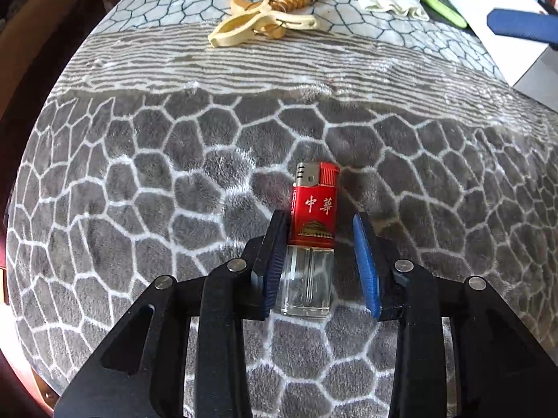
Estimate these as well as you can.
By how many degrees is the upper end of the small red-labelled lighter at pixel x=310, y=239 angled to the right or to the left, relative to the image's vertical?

Right by 5°.

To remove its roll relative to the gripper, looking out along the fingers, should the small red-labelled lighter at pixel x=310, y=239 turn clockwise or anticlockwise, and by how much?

Turn it anticlockwise by 5°.

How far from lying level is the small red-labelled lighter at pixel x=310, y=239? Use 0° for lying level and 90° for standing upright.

6°.

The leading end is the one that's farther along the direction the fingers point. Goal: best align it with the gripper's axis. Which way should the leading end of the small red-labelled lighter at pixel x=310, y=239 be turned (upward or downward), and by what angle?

Turn it down by 52°.

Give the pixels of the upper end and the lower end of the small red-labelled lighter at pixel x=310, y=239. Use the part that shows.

x=317, y=161 and x=304, y=316

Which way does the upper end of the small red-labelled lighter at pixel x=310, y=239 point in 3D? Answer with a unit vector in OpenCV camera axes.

x=0.12, y=-0.98, z=0.16

